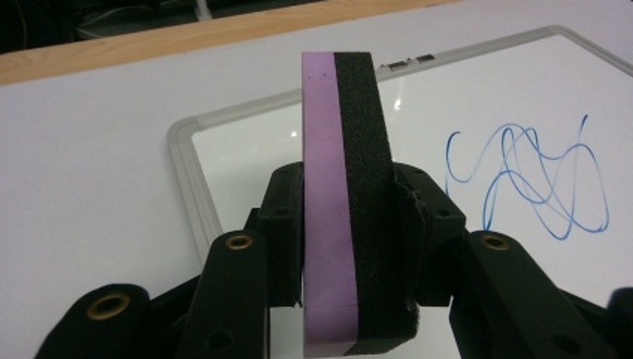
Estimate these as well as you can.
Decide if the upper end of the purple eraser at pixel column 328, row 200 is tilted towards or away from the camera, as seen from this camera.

Away.

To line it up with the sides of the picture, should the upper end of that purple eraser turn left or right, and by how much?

Turn it 1° right.

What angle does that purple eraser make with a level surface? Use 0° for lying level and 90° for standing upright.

8°.

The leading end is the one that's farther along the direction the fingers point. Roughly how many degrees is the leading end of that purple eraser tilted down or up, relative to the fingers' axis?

42° up.

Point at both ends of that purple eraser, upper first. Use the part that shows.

column 324, row 53 and column 332, row 356

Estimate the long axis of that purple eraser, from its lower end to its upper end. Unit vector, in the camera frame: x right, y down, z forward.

x=-0.01, y=-0.87, z=0.49

